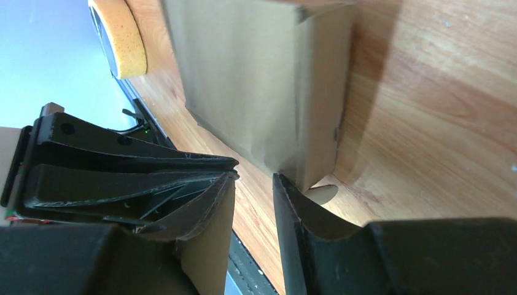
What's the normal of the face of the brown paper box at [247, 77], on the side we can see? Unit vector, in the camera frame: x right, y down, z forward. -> [-0.77, 0.40, -0.49]
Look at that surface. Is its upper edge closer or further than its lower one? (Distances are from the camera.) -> Closer
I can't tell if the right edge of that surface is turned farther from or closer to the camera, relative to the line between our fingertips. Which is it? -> Closer
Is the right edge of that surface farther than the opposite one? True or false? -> False
